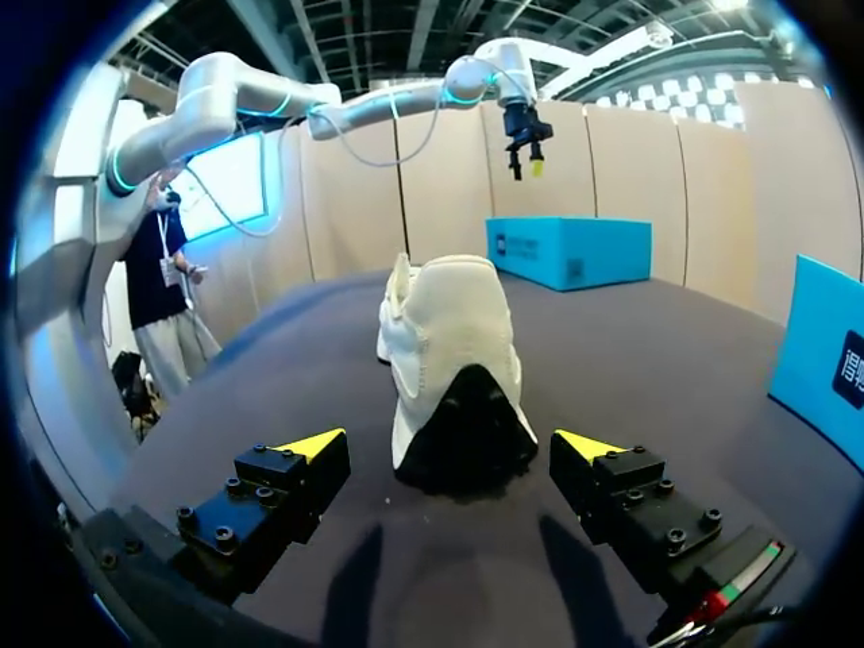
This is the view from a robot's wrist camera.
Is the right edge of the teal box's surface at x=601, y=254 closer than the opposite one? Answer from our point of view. No
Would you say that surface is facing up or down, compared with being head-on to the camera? Down
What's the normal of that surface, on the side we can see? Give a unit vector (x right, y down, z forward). (0.20, 0.33, -0.92)
